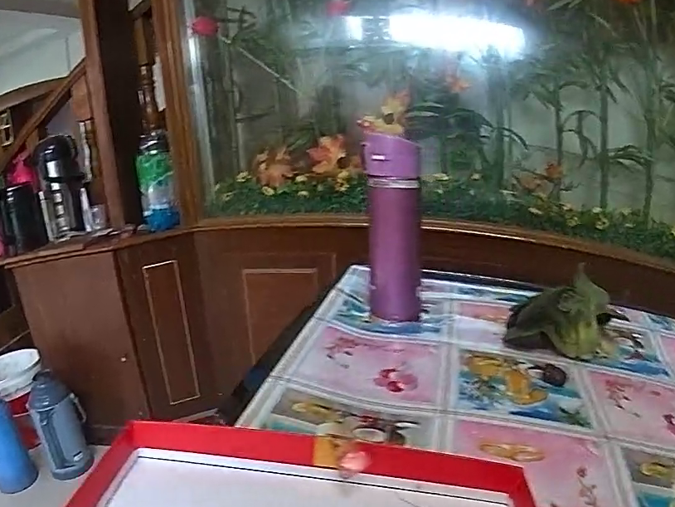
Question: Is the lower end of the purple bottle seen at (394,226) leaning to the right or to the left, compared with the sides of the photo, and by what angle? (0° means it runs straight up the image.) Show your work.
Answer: Ends: lower (393,321); upper (392,133)
Result: 0 degrees

